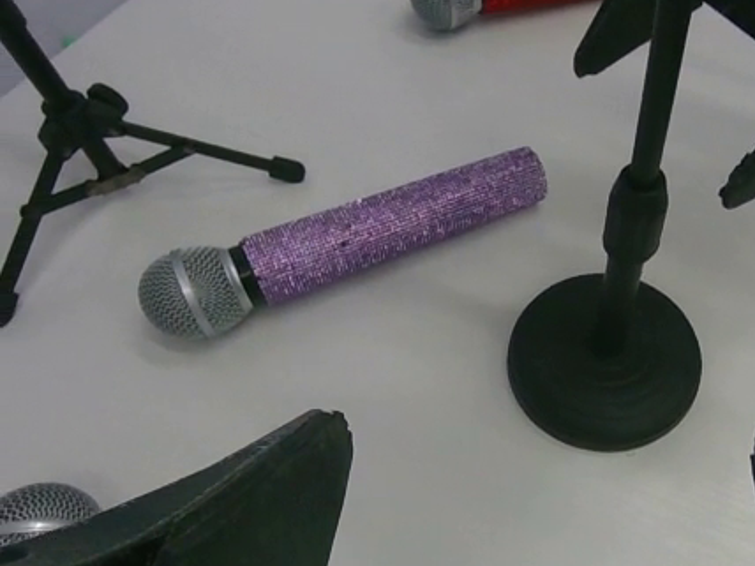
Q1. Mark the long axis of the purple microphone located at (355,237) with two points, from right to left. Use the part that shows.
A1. (543,169) and (145,315)

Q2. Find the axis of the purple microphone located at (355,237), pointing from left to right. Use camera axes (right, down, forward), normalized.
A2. (0.91, -0.38, 0.15)

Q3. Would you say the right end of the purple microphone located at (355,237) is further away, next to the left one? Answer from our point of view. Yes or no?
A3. Yes.

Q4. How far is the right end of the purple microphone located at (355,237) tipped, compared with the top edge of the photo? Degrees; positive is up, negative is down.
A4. 20

